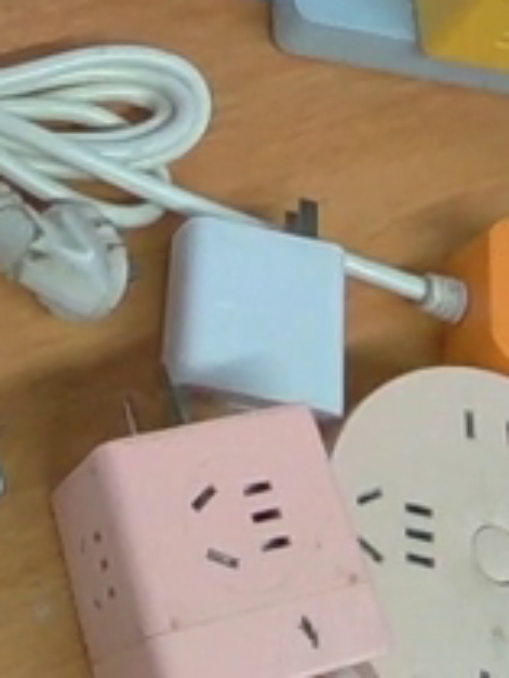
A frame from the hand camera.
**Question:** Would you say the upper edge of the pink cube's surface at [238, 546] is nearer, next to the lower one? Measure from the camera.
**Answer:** no

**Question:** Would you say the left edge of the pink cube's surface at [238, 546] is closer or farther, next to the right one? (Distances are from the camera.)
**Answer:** closer

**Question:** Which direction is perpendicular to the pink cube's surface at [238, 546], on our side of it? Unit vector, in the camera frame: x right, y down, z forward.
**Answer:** x=0.35, y=-0.33, z=-0.88

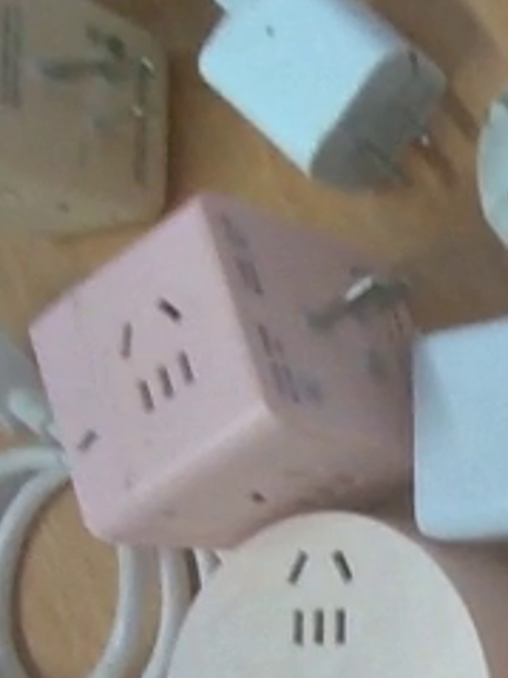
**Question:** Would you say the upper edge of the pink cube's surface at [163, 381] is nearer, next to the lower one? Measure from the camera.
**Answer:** no

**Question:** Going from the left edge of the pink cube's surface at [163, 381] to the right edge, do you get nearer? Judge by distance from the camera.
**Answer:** yes

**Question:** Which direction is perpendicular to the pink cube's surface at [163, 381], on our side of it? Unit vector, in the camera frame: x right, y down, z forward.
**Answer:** x=-0.73, y=-0.20, z=-0.65

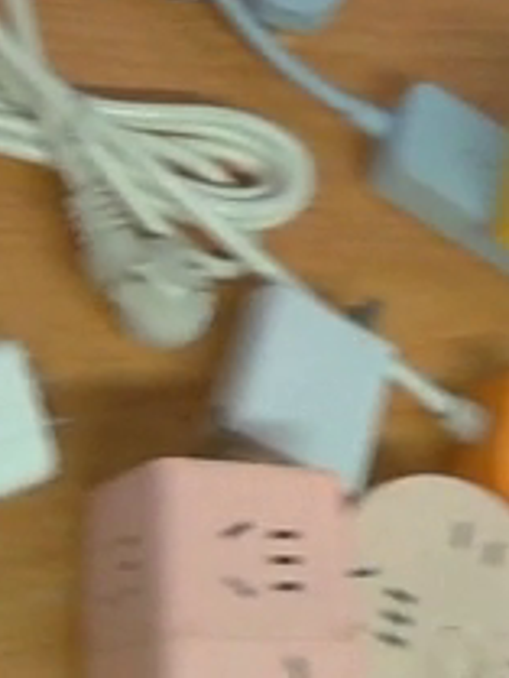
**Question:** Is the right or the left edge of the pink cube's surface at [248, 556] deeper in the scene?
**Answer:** the right edge

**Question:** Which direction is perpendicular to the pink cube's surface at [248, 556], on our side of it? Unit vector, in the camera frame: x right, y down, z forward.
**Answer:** x=0.47, y=-0.27, z=-0.84

